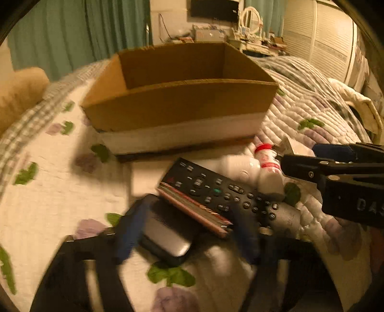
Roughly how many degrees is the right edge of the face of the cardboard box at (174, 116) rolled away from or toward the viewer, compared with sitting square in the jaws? away from the viewer by 11°
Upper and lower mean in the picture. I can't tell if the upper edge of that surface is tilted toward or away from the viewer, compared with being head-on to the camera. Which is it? toward the viewer
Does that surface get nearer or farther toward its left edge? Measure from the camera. nearer
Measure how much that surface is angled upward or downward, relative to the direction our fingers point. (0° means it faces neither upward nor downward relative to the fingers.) downward by 41°
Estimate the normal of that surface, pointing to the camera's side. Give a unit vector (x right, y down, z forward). (0.21, 0.79, -0.57)
